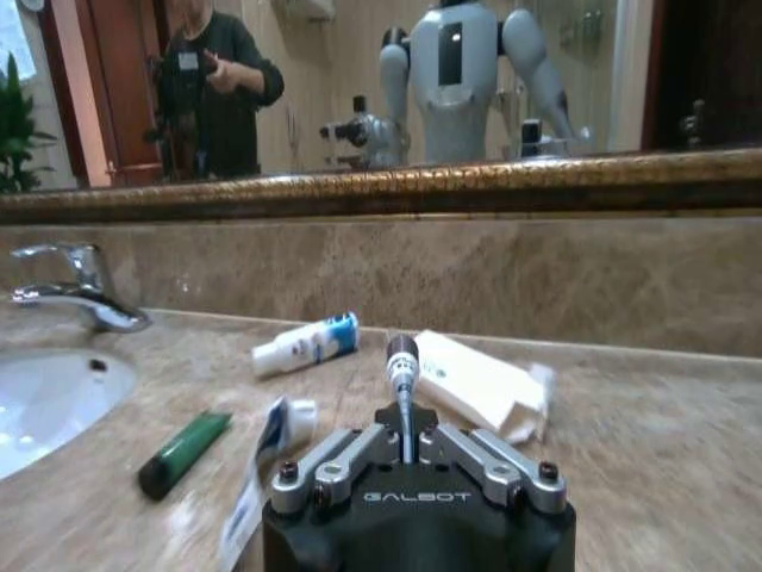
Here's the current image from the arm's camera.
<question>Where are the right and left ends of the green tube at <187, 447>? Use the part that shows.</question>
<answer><227, 409> and <142, 490></answer>
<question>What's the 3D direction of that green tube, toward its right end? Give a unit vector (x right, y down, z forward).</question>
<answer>(0.24, -0.21, 0.95)</answer>
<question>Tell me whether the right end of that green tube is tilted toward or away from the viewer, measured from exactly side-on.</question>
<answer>Away from the viewer</answer>
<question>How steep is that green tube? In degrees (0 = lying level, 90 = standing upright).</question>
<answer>83 degrees</answer>
